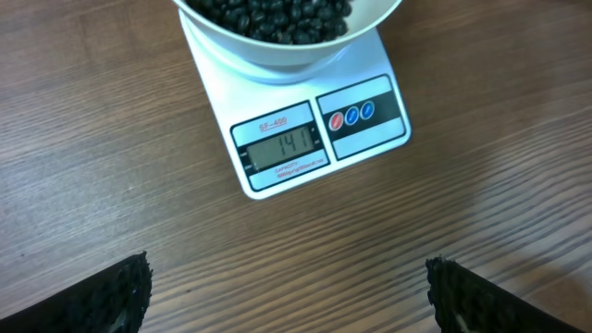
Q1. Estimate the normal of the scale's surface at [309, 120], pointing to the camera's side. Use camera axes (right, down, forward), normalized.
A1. [0.17, 0.02, -0.99]

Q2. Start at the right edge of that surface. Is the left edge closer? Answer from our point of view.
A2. Yes

